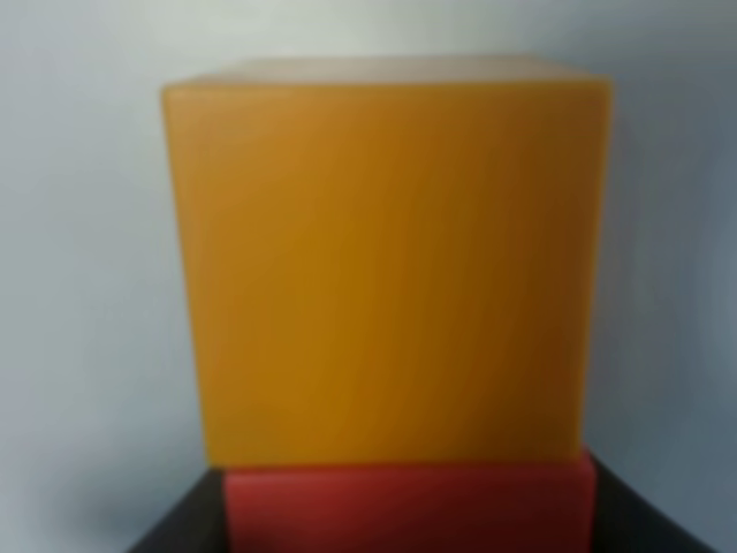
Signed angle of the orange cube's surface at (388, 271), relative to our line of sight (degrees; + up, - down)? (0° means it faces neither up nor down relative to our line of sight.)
-19
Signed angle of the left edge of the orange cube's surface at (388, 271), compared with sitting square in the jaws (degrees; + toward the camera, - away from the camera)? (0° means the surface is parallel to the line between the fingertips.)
-1
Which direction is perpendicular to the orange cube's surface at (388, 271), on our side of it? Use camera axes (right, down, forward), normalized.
x=-0.02, y=0.33, z=-0.94
